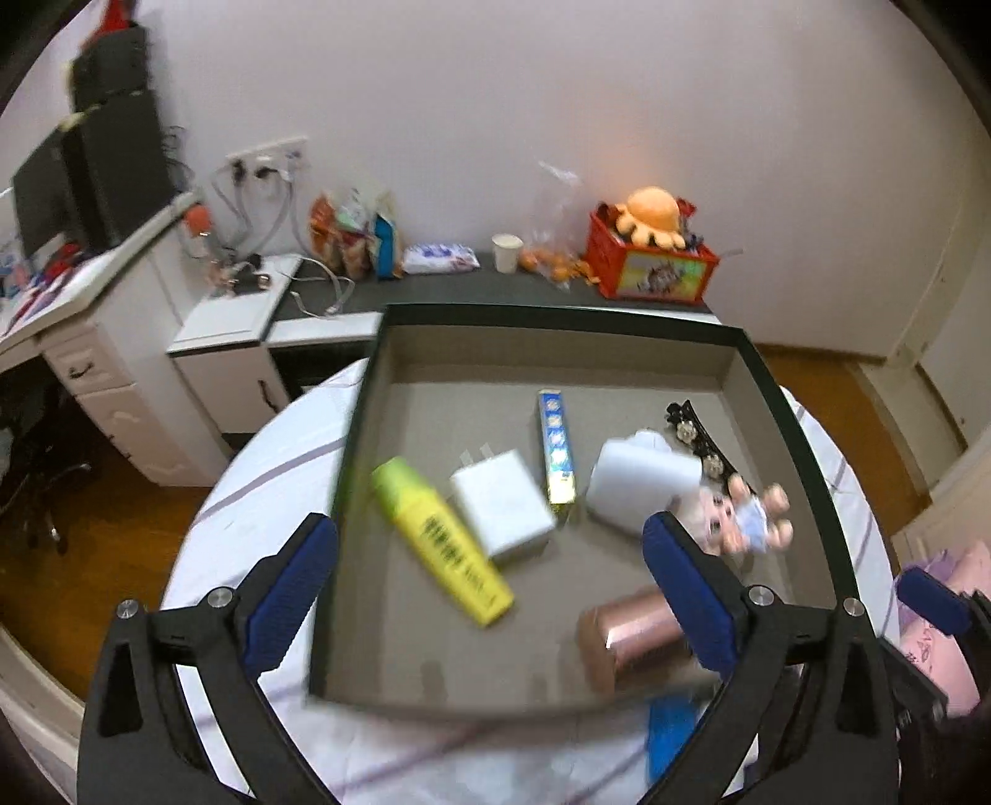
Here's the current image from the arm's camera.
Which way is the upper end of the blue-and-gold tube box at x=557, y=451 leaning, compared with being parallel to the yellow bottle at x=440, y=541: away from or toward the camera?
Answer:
away
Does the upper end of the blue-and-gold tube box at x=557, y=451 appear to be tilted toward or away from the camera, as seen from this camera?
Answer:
away
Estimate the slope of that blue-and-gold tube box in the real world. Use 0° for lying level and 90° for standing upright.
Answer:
1 degree
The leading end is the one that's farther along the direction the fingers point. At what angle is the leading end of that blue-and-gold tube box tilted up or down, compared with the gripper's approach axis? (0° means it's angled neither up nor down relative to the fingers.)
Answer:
34 degrees up
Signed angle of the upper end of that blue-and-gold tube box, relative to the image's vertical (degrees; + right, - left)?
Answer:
-7
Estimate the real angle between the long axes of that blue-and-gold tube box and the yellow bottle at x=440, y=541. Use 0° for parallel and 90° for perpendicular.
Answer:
41 degrees
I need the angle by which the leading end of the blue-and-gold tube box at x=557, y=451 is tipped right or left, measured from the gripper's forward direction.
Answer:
1 degree right
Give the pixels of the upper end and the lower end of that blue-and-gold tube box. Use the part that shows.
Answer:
x=549, y=389 and x=563, y=513
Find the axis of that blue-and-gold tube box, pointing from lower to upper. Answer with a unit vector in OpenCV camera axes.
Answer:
[0.00, -0.75, 0.66]
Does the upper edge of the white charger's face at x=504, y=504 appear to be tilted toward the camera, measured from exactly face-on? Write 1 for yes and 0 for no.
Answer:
0
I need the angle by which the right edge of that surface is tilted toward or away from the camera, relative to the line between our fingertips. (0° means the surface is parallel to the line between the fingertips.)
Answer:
1 degree away
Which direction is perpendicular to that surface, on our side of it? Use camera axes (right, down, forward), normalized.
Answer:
[0.05, -0.62, -0.78]
